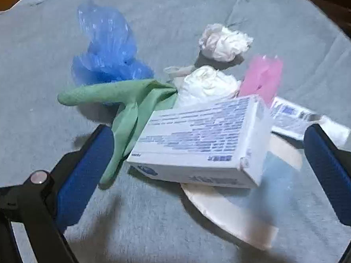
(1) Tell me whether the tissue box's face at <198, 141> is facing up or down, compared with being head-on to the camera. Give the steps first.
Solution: Normal (right, down, forward): x=-0.55, y=-0.59, z=-0.59
Result: up
